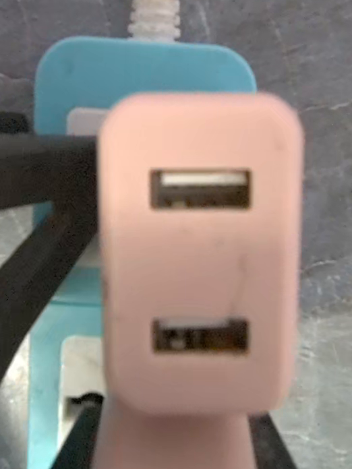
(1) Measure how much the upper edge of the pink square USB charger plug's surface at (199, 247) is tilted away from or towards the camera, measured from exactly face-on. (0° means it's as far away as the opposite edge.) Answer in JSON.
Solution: {"direction": "towards", "degrees": 15}
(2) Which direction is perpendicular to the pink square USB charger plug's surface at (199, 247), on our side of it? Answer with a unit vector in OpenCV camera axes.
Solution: x=-0.01, y=0.24, z=-0.97
